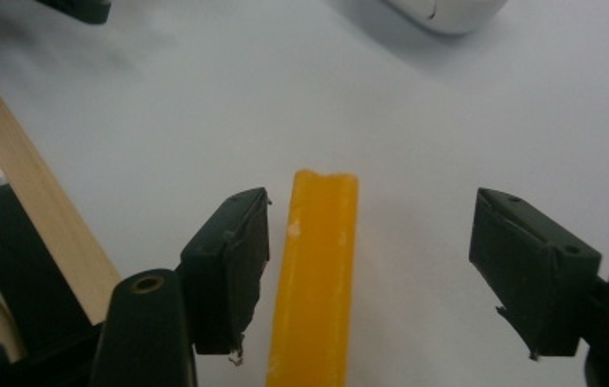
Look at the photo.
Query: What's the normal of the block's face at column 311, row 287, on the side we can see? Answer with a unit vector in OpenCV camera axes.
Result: [-0.10, -0.38, -0.92]
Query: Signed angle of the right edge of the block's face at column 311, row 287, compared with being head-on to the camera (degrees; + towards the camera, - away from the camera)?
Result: 5
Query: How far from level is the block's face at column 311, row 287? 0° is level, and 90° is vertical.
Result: 1 degree.
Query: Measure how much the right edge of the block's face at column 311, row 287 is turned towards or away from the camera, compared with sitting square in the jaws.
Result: 1 degree towards.
